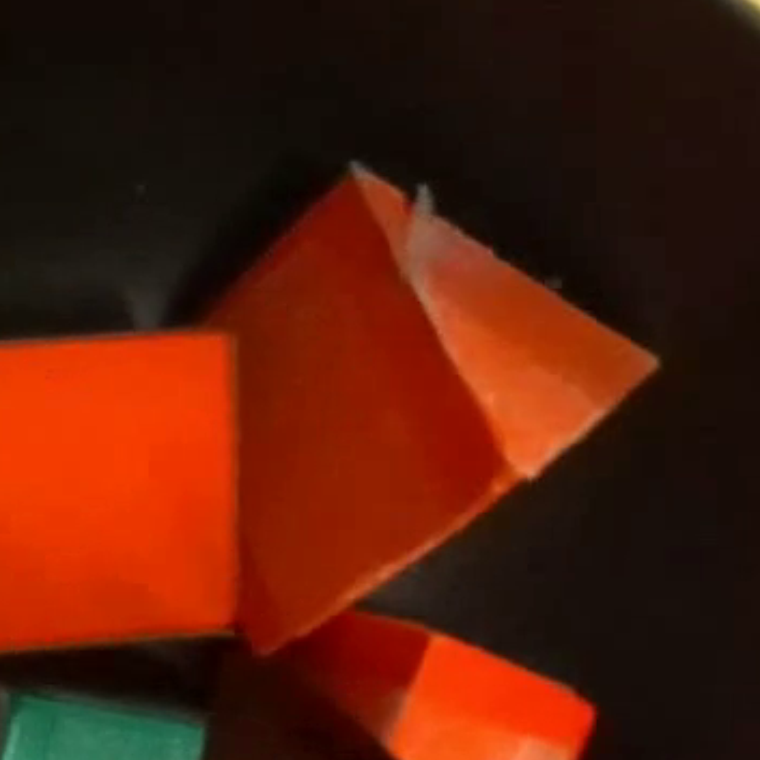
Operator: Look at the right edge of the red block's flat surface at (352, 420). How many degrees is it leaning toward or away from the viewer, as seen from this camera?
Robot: 39 deg toward
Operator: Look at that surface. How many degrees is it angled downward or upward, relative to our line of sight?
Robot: 8 deg up
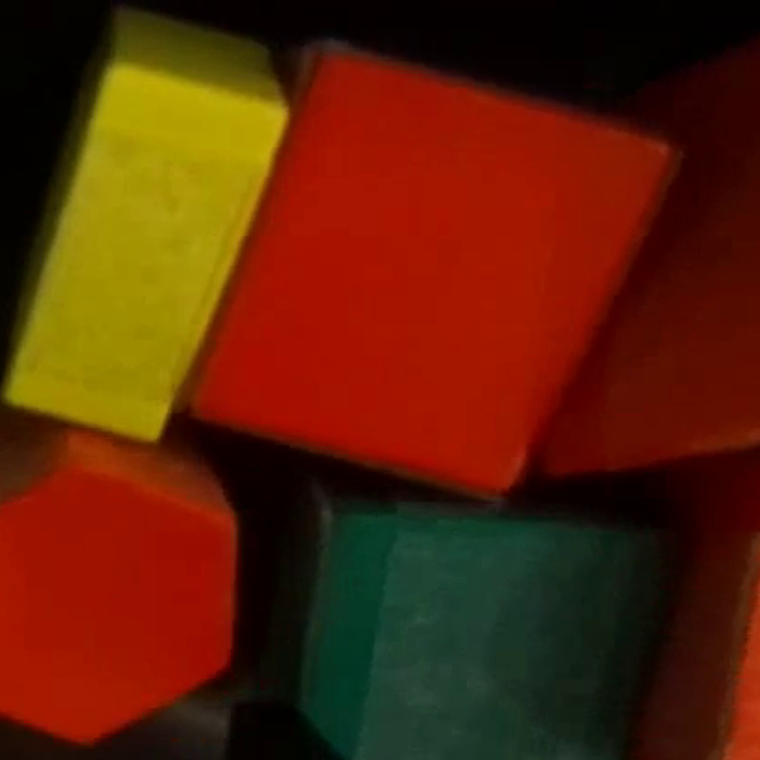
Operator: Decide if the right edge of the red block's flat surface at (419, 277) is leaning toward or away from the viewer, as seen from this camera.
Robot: away
